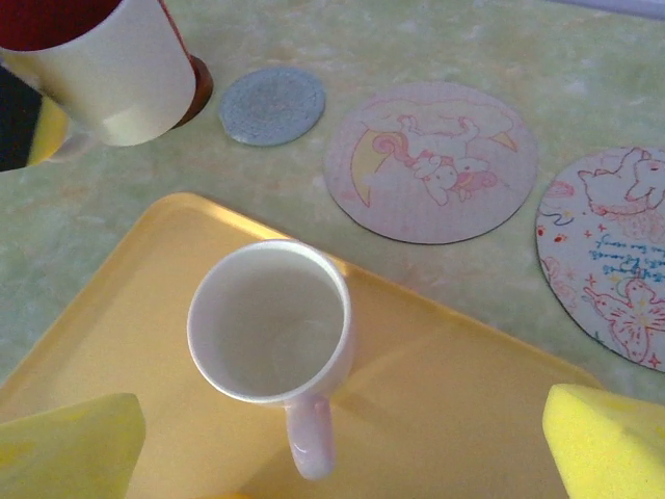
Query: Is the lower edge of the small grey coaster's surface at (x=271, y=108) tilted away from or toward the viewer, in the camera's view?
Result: toward the viewer
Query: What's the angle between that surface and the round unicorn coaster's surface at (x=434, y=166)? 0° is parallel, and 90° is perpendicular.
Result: 1 deg
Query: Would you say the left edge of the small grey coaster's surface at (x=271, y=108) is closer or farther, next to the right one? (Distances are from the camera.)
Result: farther
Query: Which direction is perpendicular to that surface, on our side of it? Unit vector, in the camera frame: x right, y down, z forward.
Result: (-0.13, -0.45, -0.88)
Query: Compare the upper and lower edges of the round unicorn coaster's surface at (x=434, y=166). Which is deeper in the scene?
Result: the upper edge
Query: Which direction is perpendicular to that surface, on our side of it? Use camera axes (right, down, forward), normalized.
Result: (-0.14, -0.46, -0.88)
